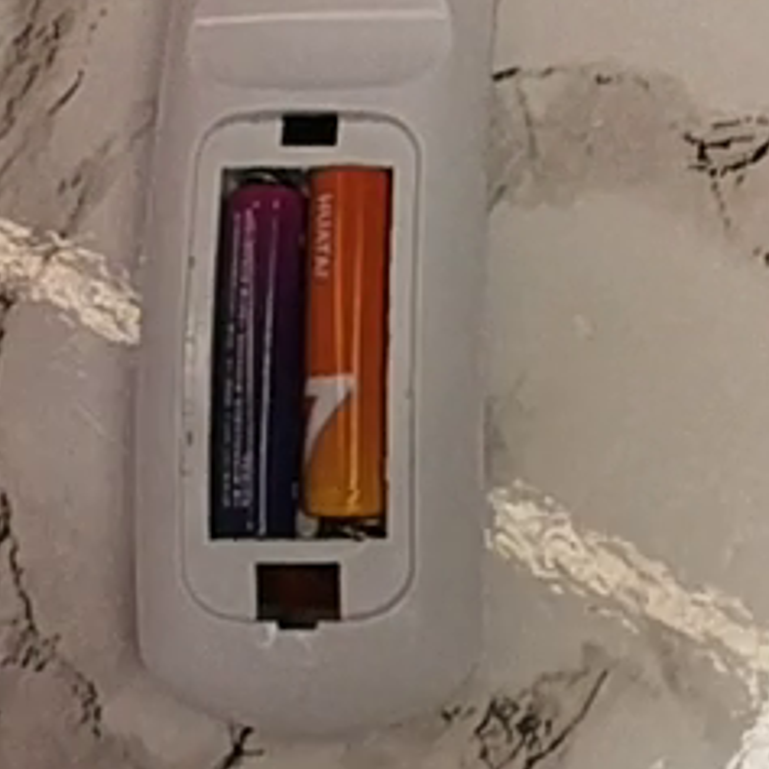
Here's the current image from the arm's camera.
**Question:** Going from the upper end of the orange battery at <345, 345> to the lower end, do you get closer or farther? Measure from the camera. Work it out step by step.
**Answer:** Ends: lower <344, 523>; upper <352, 166>
Axis, upper to lower (right, down, forward): x=-0.01, y=0.99, z=-0.11
Result: closer

